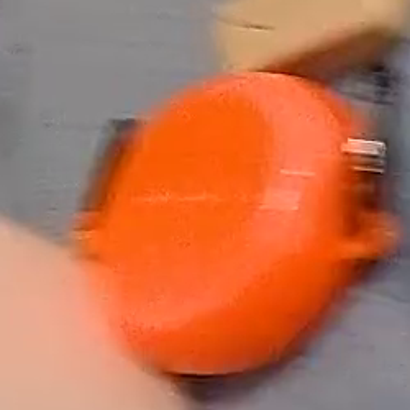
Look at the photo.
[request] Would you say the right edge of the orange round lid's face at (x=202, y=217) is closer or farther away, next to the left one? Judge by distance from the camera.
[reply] closer
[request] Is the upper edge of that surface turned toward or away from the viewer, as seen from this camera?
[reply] away from the viewer
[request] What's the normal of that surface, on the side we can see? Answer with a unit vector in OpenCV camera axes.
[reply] (-0.59, -0.39, -0.71)
